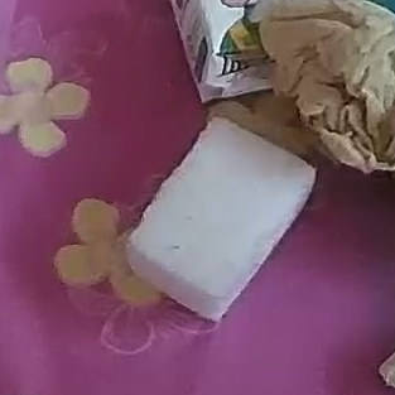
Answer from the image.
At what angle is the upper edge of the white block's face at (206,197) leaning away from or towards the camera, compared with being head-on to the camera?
21 degrees away

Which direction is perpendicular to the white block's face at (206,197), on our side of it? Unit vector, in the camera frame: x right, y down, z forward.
[0.10, -0.36, -0.93]

